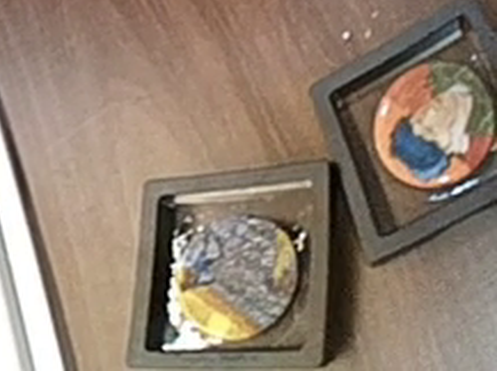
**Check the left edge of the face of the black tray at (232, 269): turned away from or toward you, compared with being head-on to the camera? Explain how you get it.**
Normal (right, down, forward): x=-0.16, y=-0.17, z=-0.97
Result: Away from me.

